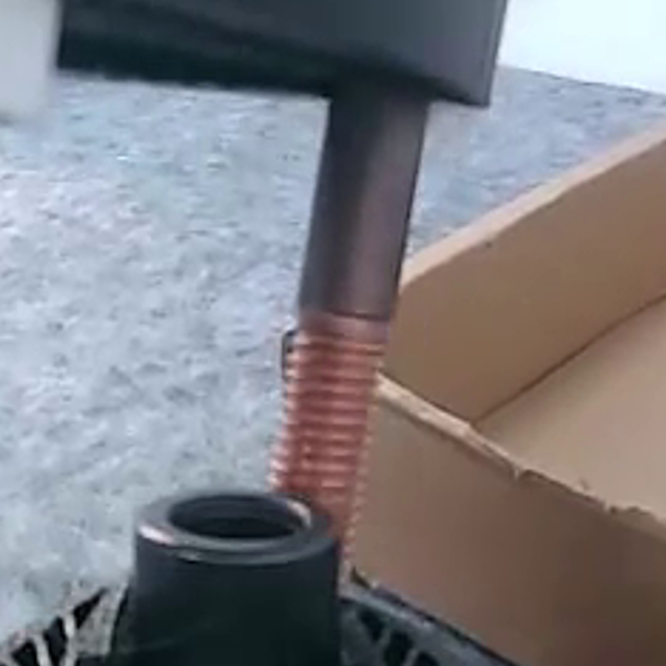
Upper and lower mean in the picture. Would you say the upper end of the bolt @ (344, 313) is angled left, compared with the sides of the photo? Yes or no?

no

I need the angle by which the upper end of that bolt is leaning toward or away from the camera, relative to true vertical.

7 degrees away from the camera

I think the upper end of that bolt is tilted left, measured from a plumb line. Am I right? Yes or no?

no

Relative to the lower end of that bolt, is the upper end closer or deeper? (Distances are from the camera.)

closer

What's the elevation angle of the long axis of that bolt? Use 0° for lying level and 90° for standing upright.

79 degrees

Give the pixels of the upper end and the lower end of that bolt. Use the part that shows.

(382, 90) and (307, 533)

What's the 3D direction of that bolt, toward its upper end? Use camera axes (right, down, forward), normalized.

x=0.15, y=-0.92, z=-0.35

